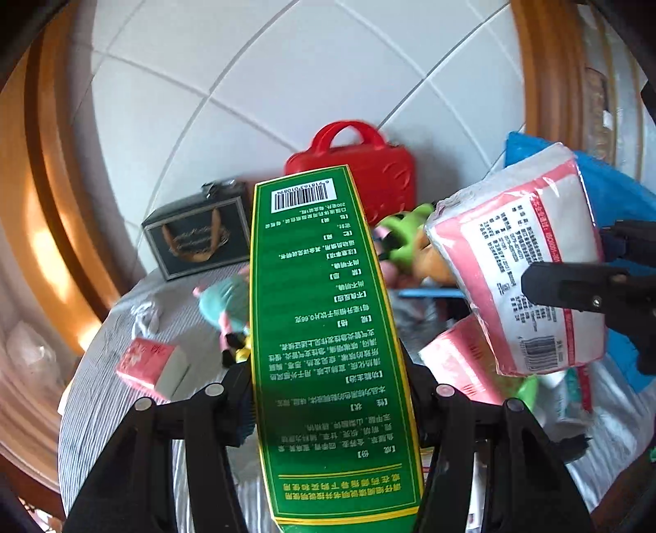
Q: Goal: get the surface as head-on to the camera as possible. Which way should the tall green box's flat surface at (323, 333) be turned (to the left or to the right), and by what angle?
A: turn it 7 degrees right
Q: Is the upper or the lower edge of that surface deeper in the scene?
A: upper
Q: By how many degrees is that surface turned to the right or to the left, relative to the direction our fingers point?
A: 9 degrees left
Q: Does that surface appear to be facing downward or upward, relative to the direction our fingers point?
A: up
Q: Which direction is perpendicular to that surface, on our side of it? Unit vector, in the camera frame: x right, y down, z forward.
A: x=-0.11, y=-0.44, z=-0.89
